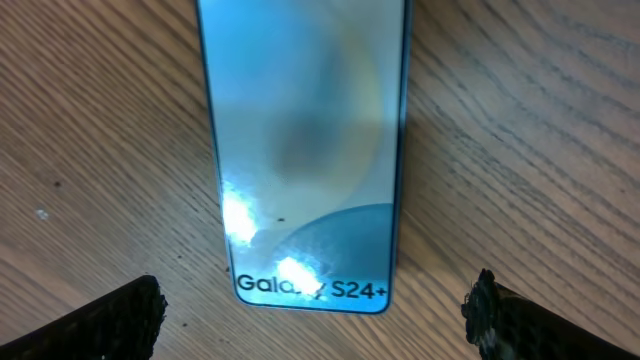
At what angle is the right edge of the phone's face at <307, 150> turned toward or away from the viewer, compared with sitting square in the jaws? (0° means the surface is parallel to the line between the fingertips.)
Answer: Toward the viewer by 7 degrees
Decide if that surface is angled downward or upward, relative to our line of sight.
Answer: Downward
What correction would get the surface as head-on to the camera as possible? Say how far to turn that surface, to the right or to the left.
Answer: Turn it to the right by 10 degrees
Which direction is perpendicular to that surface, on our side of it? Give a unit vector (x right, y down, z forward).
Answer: [-0.13, 0.34, -0.93]
